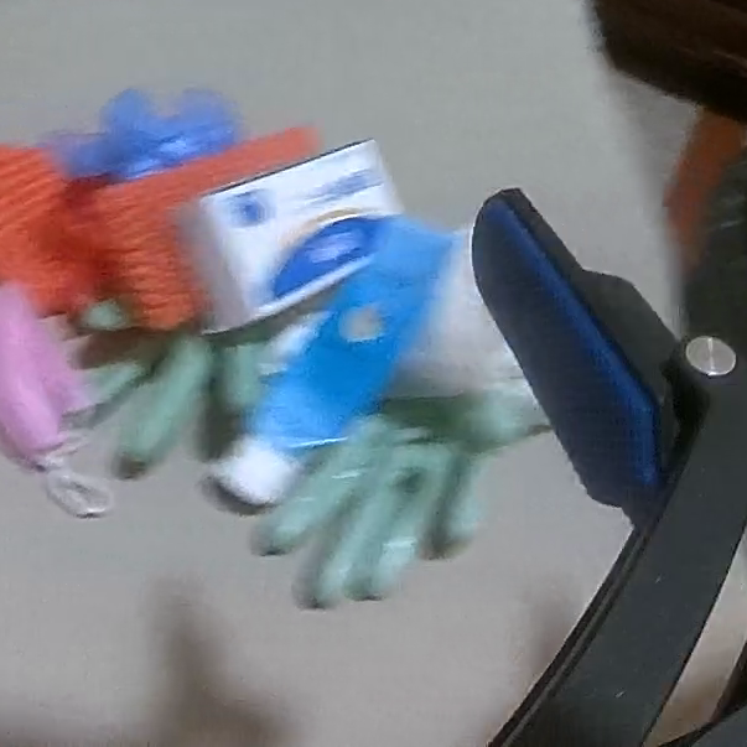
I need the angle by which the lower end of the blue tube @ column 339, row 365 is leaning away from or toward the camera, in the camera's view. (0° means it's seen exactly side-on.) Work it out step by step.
Ends: lower column 237, row 497; upper column 431, row 224
Axis, upper to lower (right, down, forward): [-0.55, 0.84, 0.02]
Result: 2° away
